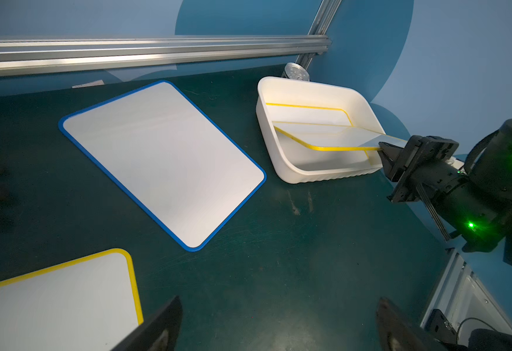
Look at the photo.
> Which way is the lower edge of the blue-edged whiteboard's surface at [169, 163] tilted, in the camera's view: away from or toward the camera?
Toward the camera.
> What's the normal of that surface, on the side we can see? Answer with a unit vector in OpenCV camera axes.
x=0.27, y=-0.46, z=-0.84
